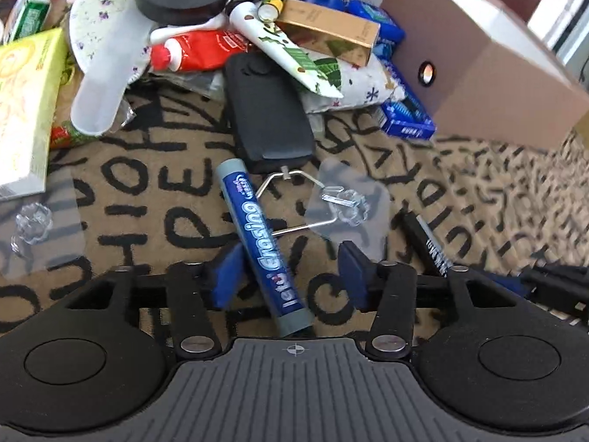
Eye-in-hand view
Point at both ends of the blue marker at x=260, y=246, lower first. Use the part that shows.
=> x=299, y=330 and x=225, y=160
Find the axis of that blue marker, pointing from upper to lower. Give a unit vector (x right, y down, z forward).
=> x=0.41, y=0.81, z=-0.42
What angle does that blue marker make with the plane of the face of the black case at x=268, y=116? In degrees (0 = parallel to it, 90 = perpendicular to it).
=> 19°
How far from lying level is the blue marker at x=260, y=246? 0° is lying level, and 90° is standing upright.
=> 4°
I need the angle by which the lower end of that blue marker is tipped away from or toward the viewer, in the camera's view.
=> Toward the viewer by 25°
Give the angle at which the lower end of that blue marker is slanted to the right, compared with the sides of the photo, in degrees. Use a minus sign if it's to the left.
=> 23
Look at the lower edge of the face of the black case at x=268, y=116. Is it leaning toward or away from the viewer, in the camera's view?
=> Toward the viewer
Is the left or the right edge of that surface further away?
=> The right edge
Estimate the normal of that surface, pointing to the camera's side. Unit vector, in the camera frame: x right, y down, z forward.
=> x=0.32, y=-0.24, z=-0.92
